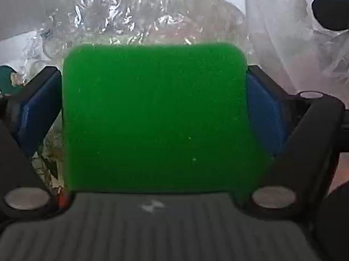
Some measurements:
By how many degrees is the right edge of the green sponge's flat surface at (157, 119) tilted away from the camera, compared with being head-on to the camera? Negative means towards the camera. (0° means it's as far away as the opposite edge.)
4
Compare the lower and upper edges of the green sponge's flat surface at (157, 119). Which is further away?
the upper edge
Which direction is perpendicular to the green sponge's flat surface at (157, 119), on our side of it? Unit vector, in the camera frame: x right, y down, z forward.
x=0.10, y=-0.14, z=-0.98
